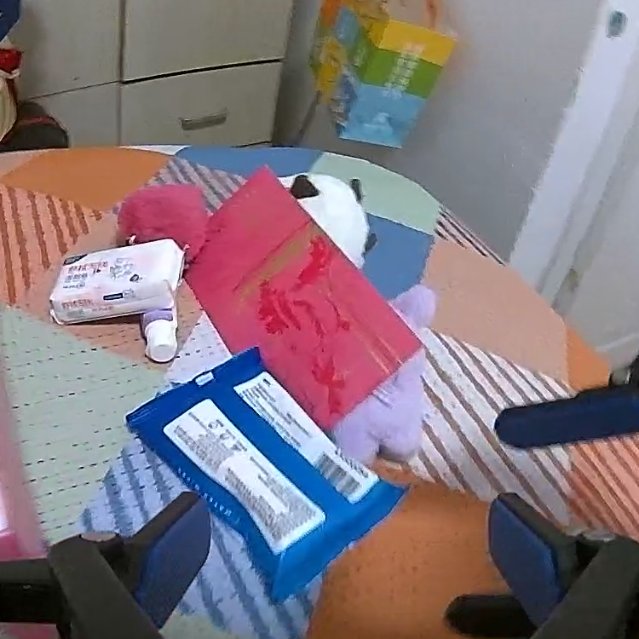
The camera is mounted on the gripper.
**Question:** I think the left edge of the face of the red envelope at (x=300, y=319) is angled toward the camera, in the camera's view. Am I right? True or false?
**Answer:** false

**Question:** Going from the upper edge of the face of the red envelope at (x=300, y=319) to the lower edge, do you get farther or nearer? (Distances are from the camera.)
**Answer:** nearer

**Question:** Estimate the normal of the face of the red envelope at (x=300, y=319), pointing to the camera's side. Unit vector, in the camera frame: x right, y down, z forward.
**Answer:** [-0.47, -0.33, -0.82]

